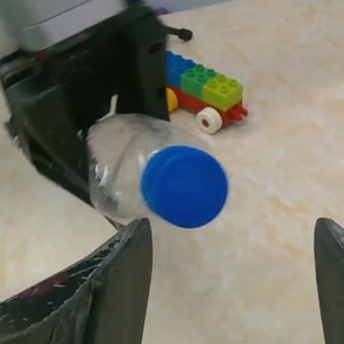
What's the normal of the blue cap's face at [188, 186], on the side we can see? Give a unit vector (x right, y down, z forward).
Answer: x=0.28, y=0.03, z=-0.96
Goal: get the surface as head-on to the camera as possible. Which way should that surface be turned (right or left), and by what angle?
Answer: Turn it 18° left
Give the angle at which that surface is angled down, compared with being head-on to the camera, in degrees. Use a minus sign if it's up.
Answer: 4
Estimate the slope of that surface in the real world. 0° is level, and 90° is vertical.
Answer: 53°
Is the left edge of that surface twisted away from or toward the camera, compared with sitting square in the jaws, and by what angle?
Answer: 24° toward
